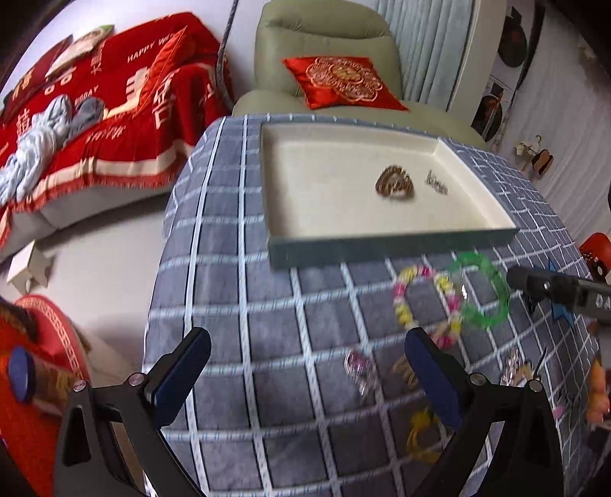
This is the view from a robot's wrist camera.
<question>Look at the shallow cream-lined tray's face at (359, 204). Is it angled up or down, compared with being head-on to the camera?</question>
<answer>up</answer>
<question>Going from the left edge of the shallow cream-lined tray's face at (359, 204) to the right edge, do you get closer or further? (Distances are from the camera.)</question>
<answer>further</answer>
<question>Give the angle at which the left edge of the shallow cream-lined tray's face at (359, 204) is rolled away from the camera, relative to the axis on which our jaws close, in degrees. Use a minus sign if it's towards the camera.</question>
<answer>-4</answer>
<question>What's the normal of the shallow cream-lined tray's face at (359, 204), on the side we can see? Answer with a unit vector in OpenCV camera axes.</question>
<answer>x=0.08, y=-0.62, z=-0.78</answer>
